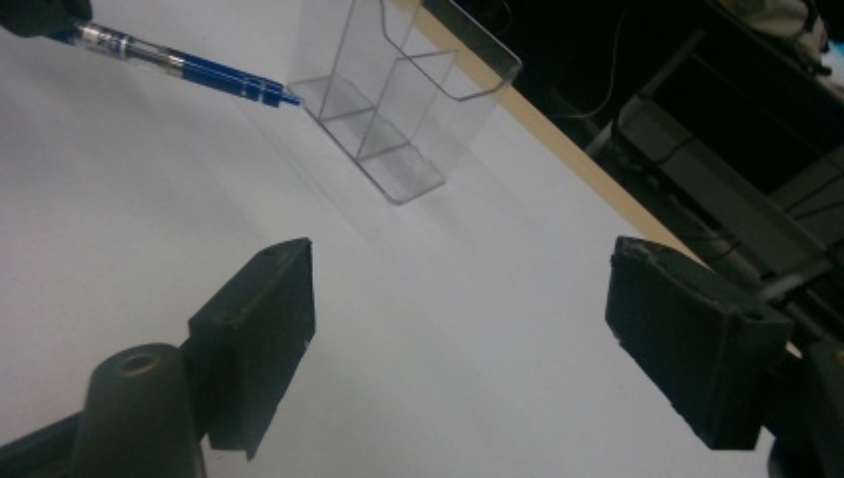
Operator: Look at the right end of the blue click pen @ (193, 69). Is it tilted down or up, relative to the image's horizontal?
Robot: Down
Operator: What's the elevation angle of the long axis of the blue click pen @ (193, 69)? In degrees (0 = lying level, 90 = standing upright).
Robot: 1 degree
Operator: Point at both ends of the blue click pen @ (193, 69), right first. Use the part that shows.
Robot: (301, 103) and (52, 23)
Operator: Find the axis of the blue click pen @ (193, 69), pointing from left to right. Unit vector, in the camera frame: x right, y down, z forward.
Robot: (0.92, 0.23, 0.31)
